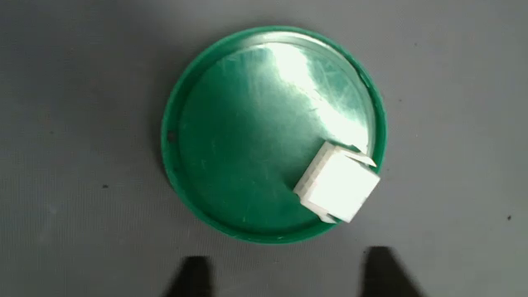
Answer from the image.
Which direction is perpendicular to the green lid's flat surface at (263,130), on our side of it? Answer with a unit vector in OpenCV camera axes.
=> x=0.08, y=0.26, z=-0.96
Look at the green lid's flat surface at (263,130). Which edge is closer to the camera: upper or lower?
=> The upper edge.
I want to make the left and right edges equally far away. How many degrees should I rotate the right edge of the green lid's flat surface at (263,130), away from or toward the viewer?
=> Turn it toward the viewer by 5°.
